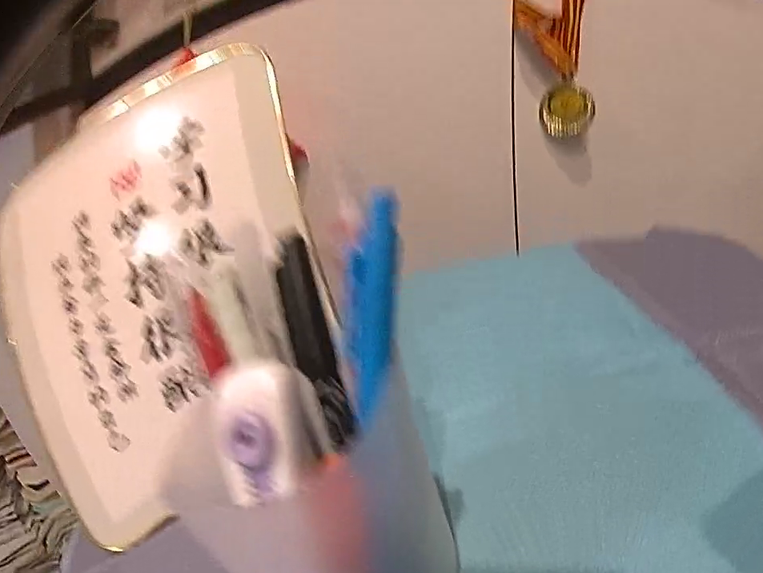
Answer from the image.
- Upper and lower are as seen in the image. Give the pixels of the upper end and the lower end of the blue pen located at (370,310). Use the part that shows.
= (381,191) and (370,431)
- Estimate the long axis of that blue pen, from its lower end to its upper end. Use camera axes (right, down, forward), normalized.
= [0.02, -1.00, -0.02]
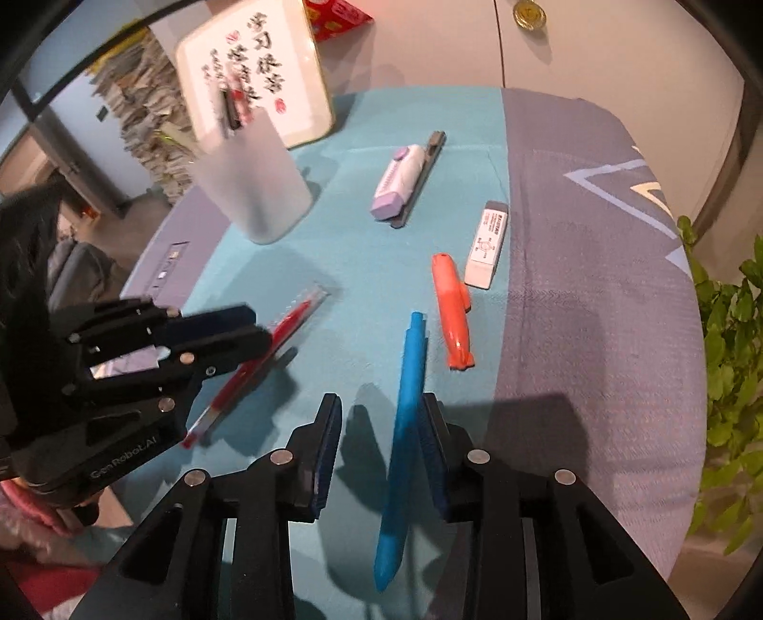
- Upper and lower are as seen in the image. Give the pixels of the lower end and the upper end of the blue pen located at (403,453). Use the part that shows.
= (382,591) and (418,311)
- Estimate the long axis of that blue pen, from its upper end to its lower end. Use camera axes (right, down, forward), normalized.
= [-0.13, 0.88, -0.45]
